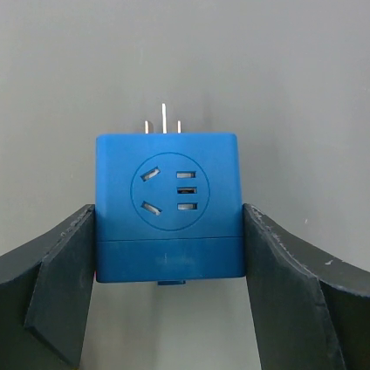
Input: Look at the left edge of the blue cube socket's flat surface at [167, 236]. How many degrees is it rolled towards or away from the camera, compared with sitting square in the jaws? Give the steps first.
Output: Normal (right, down, forward): (0.10, -0.14, -0.99)
Line between the fingertips: (1.00, 0.00, 0.03)
Result: towards by 4°
